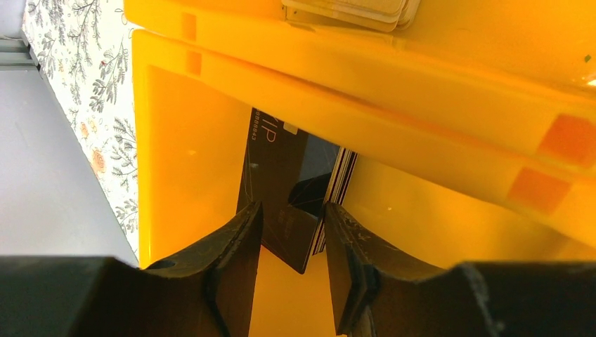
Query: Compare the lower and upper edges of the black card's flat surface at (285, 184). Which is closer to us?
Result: upper
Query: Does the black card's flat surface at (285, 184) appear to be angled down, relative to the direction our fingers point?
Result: no
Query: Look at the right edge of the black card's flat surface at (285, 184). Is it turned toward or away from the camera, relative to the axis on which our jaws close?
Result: toward
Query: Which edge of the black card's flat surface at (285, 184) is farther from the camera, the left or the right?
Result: left
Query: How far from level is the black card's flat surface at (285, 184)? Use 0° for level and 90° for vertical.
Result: 5 deg
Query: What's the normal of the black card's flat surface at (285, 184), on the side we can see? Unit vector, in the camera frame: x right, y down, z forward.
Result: [-0.51, 0.29, -0.81]
